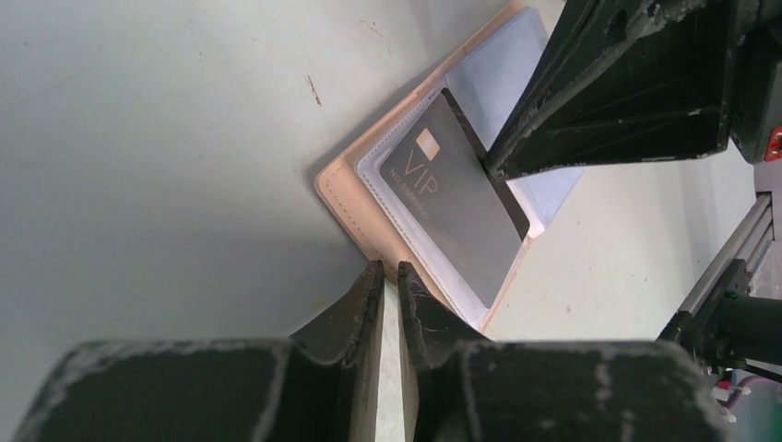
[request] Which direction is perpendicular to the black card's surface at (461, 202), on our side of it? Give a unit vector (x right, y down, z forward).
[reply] x=0.62, y=-0.04, z=-0.78
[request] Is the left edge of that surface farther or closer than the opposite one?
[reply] Closer
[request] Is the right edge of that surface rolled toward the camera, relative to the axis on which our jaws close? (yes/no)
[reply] No
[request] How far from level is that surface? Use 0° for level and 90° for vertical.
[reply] 2°
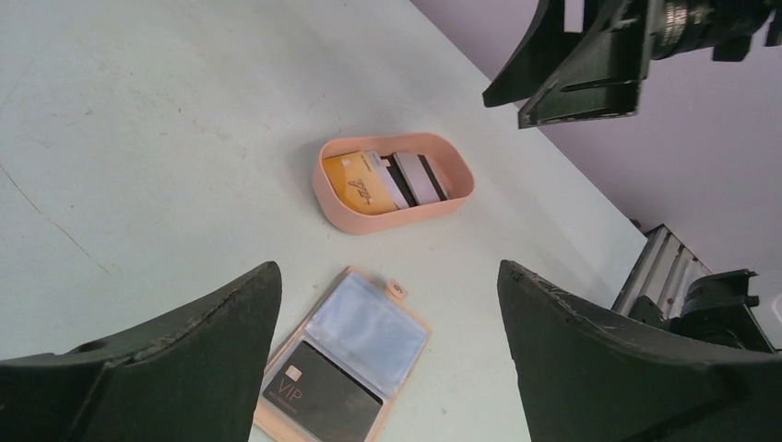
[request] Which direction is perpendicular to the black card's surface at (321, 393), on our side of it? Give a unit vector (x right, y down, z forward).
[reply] x=0.43, y=-0.53, z=-0.73
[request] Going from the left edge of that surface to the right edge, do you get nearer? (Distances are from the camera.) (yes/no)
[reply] No
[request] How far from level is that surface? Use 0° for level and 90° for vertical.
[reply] 2°
